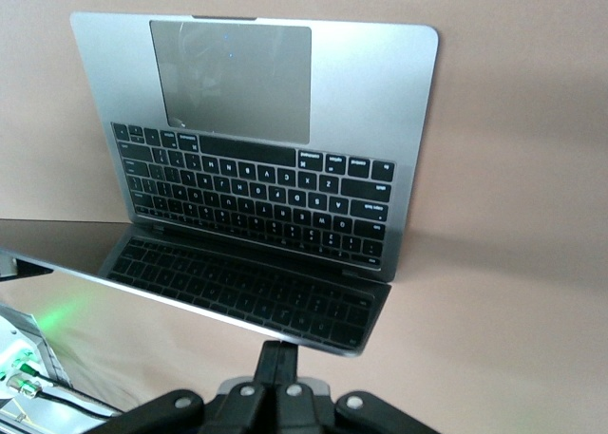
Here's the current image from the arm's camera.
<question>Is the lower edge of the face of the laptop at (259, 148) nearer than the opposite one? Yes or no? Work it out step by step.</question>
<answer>Normal (right, down, forward): [-0.34, 0.48, -0.81]
Result: No.</answer>
